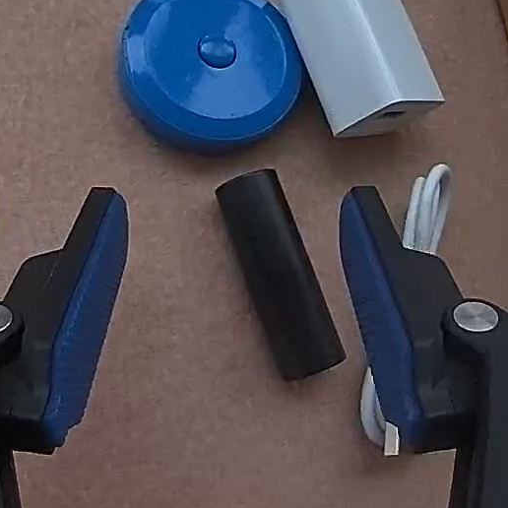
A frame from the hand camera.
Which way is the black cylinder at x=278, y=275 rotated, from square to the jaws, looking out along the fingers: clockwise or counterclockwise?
Counterclockwise.
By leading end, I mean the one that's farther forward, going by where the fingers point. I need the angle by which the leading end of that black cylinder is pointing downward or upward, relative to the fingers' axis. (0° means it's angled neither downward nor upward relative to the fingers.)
Upward by 48°.
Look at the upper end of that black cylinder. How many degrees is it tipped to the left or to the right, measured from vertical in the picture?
To the left by 20°.
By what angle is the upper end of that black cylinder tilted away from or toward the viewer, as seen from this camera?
Away from the viewer by 3°.
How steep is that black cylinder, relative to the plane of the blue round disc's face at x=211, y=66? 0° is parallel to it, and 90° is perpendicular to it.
3°.
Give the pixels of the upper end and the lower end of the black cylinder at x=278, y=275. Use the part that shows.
x=242, y=175 and x=315, y=374
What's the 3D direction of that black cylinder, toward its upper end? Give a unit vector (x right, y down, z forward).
[-0.33, -0.94, 0.10]
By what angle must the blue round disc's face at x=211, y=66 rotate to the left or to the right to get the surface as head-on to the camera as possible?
Turn it to the left by 13°.
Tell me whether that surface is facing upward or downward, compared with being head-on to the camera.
Upward.
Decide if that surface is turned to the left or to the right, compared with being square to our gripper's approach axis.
To the right.
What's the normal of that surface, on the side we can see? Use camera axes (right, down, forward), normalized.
[0.27, -0.14, -0.95]
